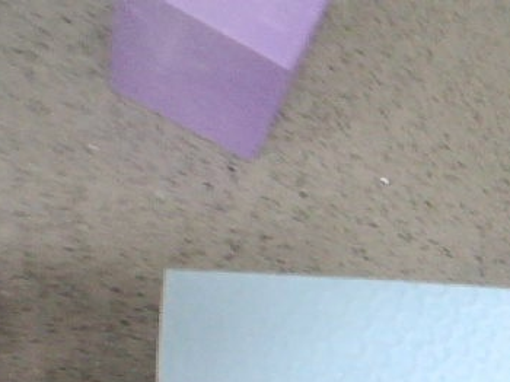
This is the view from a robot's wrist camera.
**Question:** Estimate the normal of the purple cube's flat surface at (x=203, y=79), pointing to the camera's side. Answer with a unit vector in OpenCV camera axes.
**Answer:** [-0.40, 0.77, -0.50]

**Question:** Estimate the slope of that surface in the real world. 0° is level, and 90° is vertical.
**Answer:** 89 deg

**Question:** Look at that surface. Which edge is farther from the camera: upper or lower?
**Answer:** lower

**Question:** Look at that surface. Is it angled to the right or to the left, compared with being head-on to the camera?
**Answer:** left

